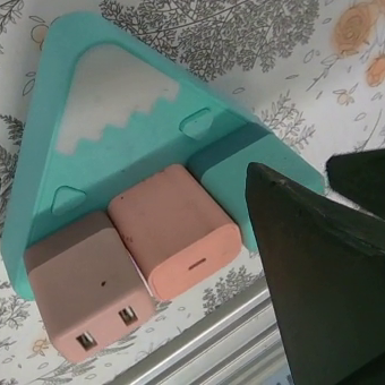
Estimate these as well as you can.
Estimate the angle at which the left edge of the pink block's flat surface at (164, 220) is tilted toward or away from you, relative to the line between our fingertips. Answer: 19° away
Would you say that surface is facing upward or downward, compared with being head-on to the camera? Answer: up
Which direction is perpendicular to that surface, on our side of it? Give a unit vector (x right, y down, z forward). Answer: [-0.22, -0.55, -0.81]
